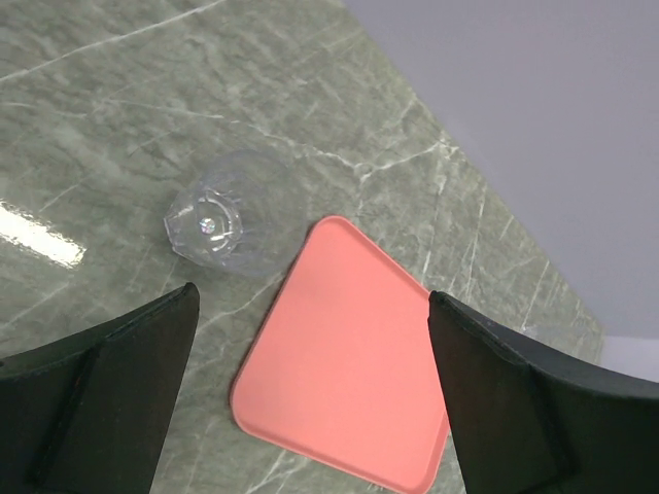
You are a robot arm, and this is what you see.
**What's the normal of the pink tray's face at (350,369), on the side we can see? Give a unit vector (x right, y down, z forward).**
[0.62, -0.05, -0.78]

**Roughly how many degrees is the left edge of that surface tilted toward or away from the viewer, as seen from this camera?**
toward by 42°

